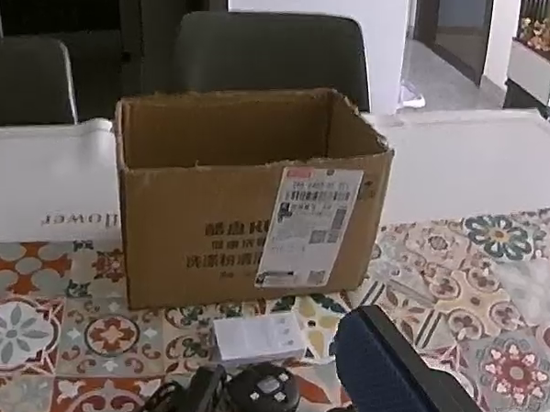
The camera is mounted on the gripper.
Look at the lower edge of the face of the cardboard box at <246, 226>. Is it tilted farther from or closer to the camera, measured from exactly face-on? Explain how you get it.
Normal (right, down, forward): (0.24, 0.57, -0.79)
Result: farther from the camera
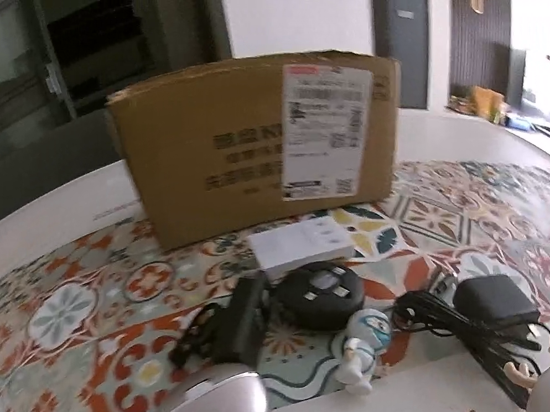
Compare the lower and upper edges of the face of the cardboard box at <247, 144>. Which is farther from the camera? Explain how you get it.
Normal (right, down, forward): (0.29, 0.47, -0.83)
Result: the lower edge
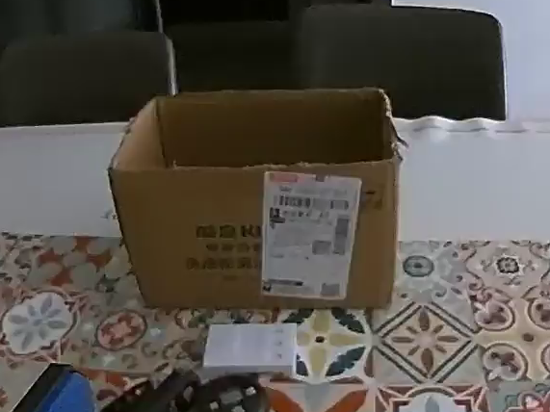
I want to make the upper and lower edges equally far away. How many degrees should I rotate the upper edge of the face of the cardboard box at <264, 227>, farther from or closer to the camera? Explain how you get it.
Normal (right, down, forward): (-0.09, 0.59, -0.80)
Result: turn it 38° farther from the camera
